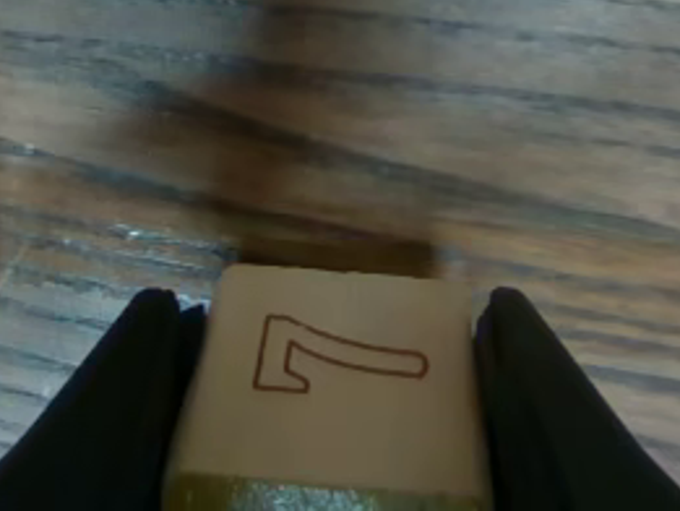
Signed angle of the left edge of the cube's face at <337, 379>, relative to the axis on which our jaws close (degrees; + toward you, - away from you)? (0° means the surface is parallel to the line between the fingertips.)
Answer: 3
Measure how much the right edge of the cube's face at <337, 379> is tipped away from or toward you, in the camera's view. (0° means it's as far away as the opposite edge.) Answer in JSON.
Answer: {"direction": "away", "degrees": 6}
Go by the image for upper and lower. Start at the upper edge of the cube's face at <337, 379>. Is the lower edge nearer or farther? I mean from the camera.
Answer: Nearer.
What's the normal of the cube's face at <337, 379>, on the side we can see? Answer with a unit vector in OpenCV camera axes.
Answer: (0.08, -0.77, -0.64)
